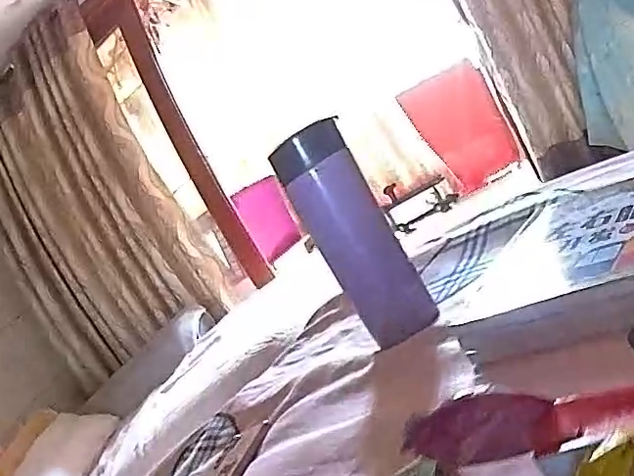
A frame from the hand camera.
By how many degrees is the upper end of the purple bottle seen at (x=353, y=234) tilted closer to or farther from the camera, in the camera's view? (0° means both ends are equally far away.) 5 degrees closer to the camera.
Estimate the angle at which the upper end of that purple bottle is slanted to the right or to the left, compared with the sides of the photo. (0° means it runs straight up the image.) 31 degrees to the left.
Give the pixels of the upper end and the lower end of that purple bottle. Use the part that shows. (x=295, y=133) and (x=416, y=334)
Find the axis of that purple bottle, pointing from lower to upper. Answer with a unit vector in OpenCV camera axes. (-0.56, -0.83, -0.05)
